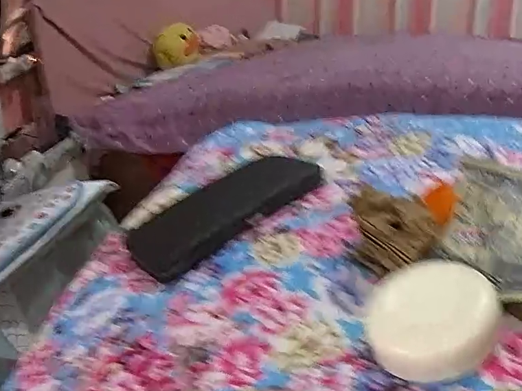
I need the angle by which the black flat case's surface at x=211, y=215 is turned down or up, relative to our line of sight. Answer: 61 deg up
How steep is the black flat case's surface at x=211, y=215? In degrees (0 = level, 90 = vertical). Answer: 5 deg
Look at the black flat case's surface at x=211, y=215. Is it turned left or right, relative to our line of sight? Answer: left
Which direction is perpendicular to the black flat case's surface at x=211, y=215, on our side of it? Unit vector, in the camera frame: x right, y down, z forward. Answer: [-0.16, -0.87, -0.46]
